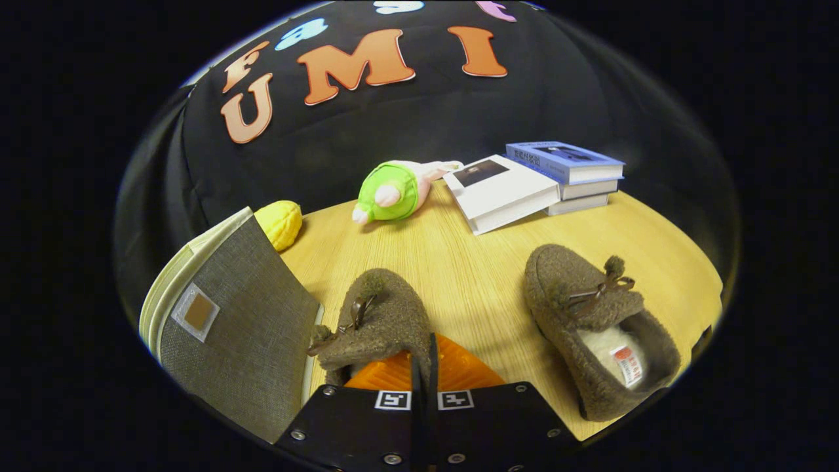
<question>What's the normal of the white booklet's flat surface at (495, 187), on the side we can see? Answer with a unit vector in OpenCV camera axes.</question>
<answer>(-0.46, -0.72, -0.52)</answer>
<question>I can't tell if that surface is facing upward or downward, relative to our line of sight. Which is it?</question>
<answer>Upward.</answer>
